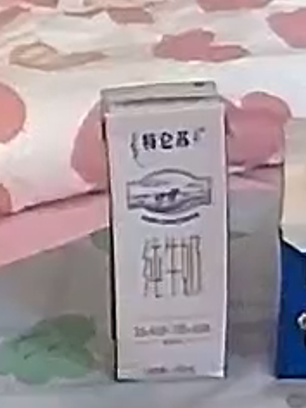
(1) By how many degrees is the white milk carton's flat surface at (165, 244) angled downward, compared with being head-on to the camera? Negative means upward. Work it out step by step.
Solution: Normal (right, down, forward): x=0.07, y=0.36, z=-0.93
Result: 23
